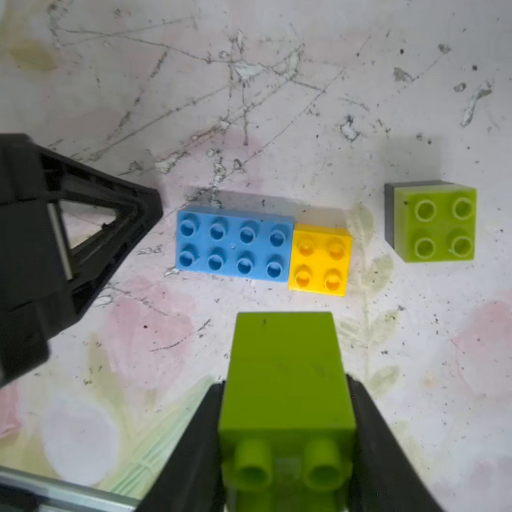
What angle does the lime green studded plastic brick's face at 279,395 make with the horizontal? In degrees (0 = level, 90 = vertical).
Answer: 75°
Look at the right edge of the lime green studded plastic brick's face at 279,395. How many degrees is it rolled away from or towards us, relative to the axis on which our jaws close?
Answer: 0°
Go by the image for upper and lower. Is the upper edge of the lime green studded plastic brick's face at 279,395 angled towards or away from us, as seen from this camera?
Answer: Away
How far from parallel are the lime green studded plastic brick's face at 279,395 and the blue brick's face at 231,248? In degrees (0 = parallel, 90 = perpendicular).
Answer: 76°
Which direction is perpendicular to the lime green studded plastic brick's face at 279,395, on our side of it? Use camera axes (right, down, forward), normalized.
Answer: (-0.03, -0.85, -0.52)
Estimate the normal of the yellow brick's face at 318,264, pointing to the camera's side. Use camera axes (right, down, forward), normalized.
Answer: (-0.12, 0.29, -0.95)
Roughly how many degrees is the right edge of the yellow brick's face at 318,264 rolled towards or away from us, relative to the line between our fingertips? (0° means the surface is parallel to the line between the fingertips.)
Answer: 2° towards
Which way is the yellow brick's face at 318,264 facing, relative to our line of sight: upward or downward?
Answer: Down
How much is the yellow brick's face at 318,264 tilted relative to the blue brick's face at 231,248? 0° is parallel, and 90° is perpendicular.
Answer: 2°
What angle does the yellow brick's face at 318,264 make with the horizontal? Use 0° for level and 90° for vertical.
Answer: 1°
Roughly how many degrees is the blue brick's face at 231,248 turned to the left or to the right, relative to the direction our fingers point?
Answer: 5° left
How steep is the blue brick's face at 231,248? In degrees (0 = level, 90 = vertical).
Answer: 2°
